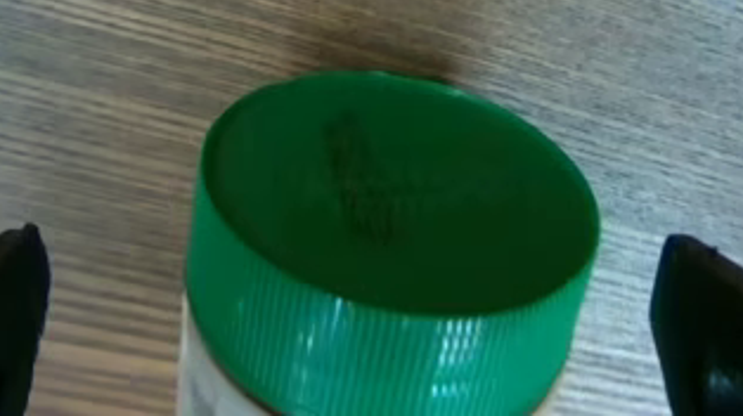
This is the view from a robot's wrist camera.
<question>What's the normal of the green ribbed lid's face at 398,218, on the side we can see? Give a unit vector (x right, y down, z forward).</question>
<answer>(0.18, -0.76, -0.62)</answer>
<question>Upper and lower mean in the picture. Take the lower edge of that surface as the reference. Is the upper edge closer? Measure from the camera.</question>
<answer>Nope.</answer>
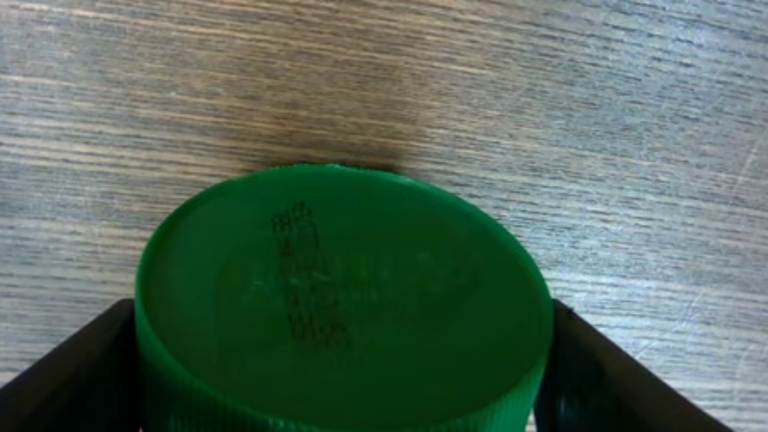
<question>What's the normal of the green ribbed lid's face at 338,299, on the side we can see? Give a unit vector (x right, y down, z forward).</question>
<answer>(0.13, -0.77, -0.62)</answer>
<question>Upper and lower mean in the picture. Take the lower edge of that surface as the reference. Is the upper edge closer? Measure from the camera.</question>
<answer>Nope.</answer>
